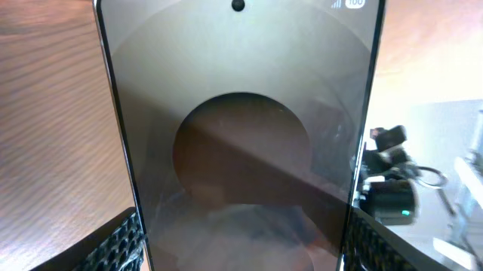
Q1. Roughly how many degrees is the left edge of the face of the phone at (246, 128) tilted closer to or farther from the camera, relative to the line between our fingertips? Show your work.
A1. Normal (right, down, forward): (-0.03, 0.36, -0.93)
Line between the fingertips: (1.00, 0.01, -0.01)
Result: Farther by 1°

